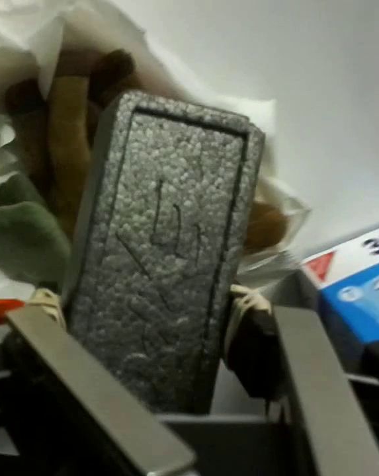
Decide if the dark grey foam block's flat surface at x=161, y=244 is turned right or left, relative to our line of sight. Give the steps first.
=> Normal (right, down, forward): (0.38, -0.05, -0.92)
Result: Right
